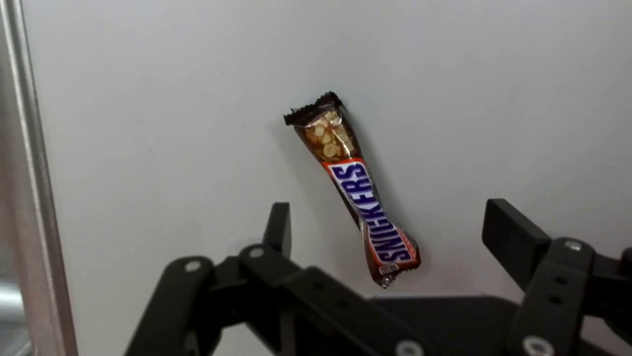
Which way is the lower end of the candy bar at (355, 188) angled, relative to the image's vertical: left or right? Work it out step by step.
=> Ends: lower (403, 280); upper (309, 99)
Result: right
